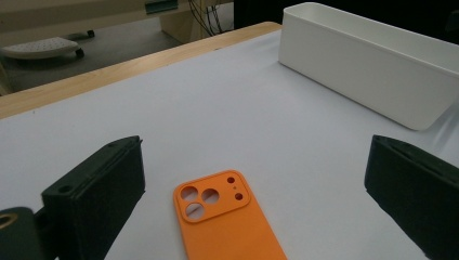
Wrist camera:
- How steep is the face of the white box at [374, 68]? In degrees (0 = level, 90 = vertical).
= 87°.
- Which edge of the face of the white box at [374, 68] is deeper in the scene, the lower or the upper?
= Lower.
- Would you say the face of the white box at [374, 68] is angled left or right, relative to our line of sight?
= Left.
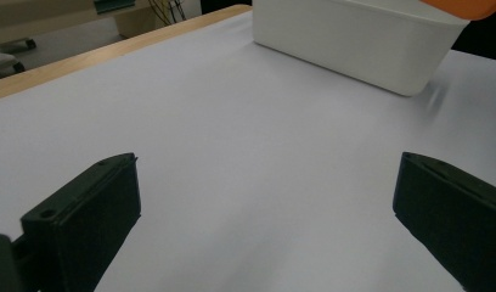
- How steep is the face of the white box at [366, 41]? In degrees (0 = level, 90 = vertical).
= 88°.
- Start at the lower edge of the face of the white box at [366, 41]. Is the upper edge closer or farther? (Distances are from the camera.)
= Closer.
